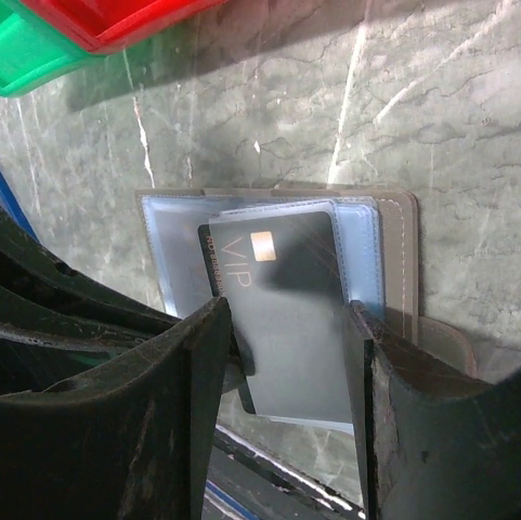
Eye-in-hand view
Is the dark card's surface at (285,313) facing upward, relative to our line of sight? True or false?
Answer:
False.
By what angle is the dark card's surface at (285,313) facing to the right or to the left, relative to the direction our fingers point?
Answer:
Left by 28 degrees.
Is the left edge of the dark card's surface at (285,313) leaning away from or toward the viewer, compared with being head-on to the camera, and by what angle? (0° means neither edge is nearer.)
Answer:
Away by 31 degrees.
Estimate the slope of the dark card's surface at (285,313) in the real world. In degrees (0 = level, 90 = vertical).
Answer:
15 degrees.
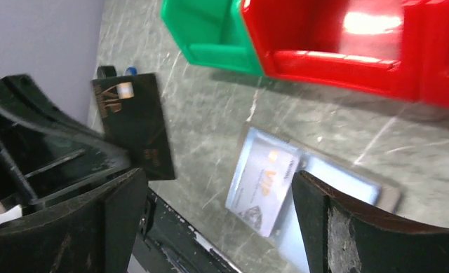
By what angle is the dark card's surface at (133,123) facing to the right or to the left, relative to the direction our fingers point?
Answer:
Left by 3 degrees.
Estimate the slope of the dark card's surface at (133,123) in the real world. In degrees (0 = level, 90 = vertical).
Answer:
47 degrees.
